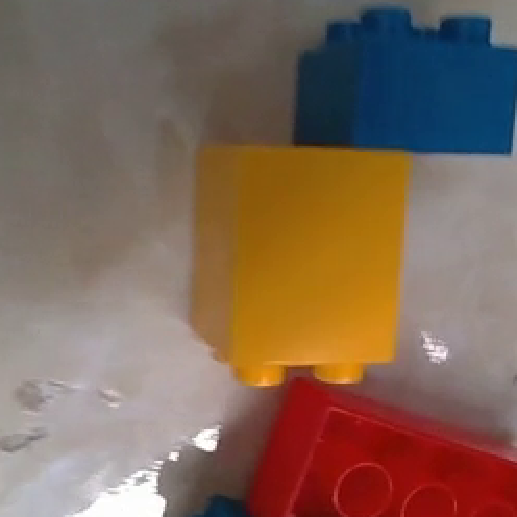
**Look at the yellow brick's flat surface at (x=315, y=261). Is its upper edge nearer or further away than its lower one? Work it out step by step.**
Normal (right, down, forward): x=0.28, y=0.15, z=-0.95
Result: nearer

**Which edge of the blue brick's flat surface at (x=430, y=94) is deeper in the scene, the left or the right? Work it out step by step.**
Normal (right, down, forward): x=0.28, y=0.14, z=-0.95
Result: right

